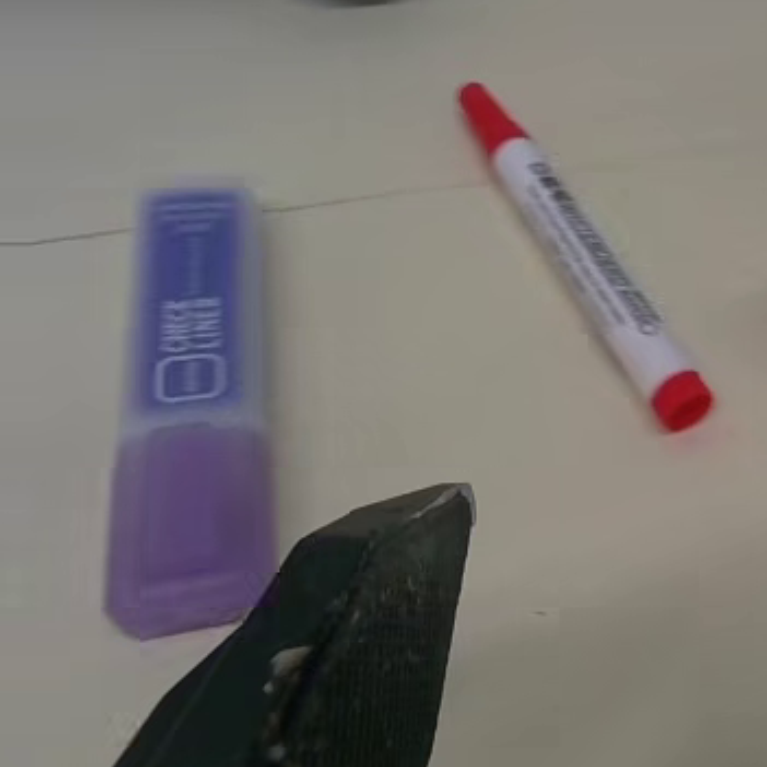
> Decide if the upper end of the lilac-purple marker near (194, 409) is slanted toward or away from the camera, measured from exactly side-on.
away
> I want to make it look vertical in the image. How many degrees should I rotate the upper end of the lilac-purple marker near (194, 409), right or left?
turn it left by 2 degrees
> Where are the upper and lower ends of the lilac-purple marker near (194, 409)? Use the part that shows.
(203, 183) and (187, 635)
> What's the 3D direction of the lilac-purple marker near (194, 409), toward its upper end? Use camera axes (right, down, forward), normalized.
[-0.08, -0.77, 0.63]
